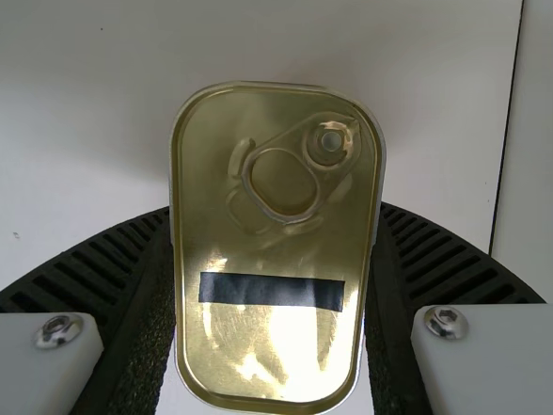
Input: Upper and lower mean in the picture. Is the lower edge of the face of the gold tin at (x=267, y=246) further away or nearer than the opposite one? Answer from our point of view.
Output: further away
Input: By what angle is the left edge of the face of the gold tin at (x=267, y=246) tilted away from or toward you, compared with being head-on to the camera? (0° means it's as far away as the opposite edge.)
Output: away by 5°
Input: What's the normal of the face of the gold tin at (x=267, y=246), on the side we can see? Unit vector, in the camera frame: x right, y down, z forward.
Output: x=-0.06, y=0.20, z=-0.98
